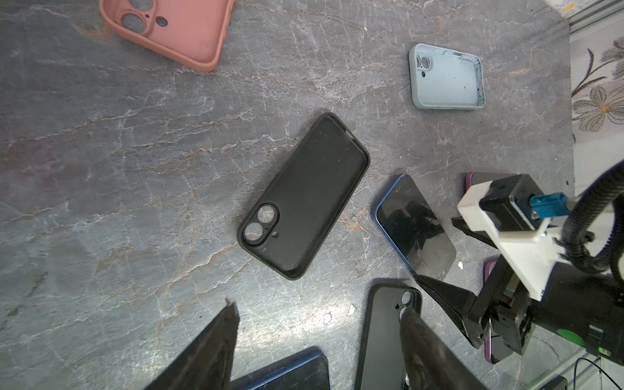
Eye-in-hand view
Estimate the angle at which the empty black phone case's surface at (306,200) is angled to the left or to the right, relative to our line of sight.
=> To the right by 23°.
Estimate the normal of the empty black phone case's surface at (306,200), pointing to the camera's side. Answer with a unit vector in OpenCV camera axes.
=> x=0.41, y=0.01, z=-0.91
